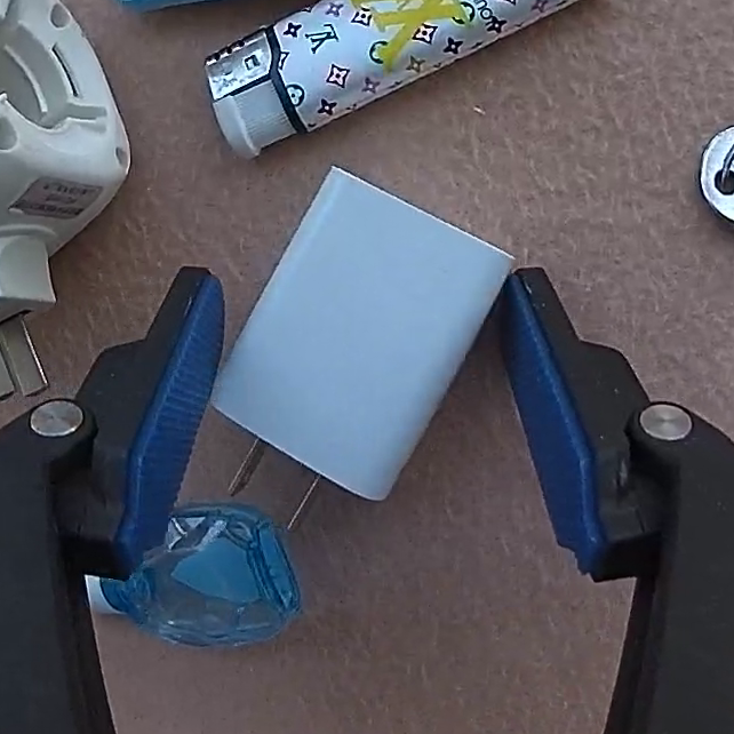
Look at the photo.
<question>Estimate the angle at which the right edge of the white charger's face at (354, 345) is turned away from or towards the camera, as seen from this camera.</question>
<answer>towards by 9°</answer>
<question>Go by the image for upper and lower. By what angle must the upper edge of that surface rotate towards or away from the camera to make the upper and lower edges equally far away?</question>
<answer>turn it away from the camera by 2°</answer>
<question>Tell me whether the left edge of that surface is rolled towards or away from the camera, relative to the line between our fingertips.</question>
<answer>away</answer>
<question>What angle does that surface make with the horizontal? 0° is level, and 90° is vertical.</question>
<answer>5°</answer>
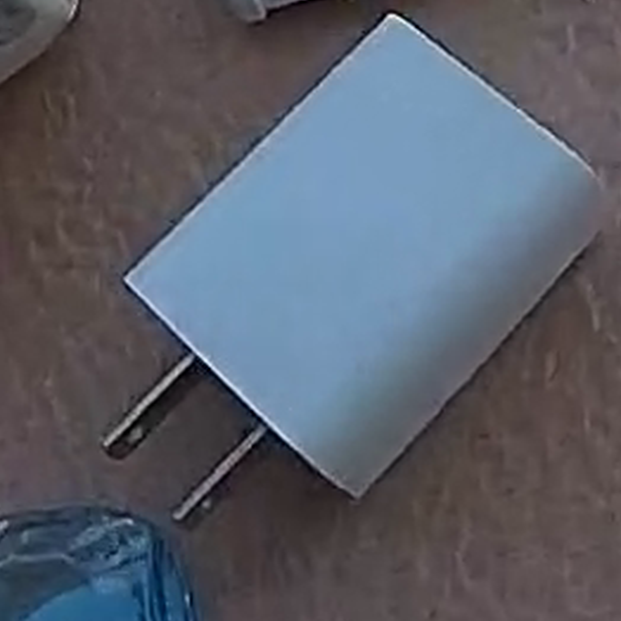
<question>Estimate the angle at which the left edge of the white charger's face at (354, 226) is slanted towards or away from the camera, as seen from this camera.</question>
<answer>away by 10°</answer>
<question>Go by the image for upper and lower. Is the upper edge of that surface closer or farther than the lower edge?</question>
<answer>farther</answer>
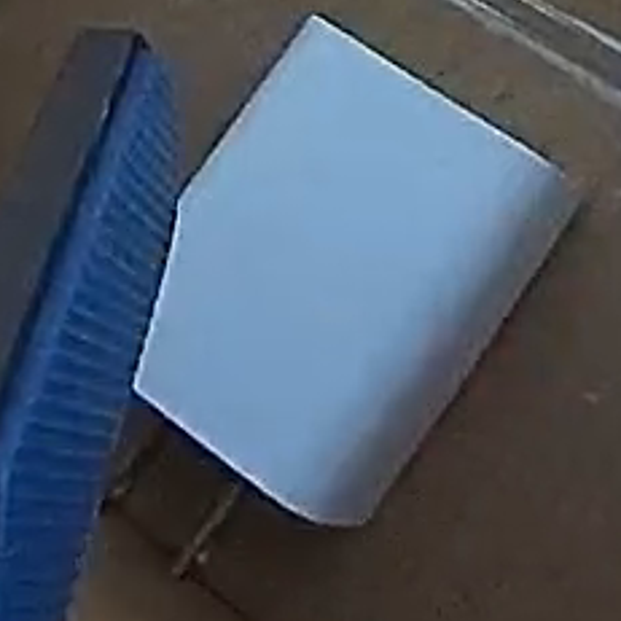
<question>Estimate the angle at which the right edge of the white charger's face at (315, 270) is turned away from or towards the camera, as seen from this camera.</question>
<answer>towards by 18°</answer>
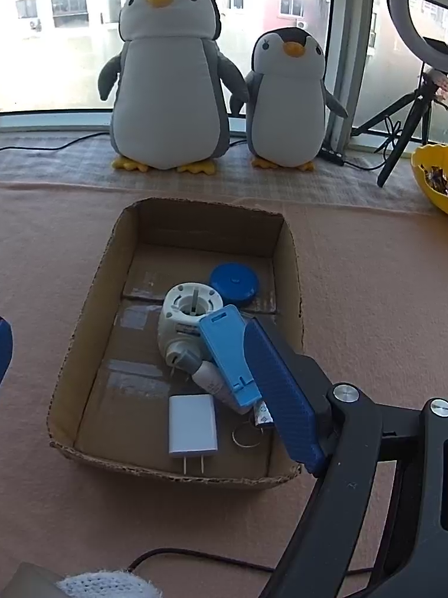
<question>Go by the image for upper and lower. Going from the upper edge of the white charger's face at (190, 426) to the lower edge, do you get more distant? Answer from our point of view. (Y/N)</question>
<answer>N</answer>
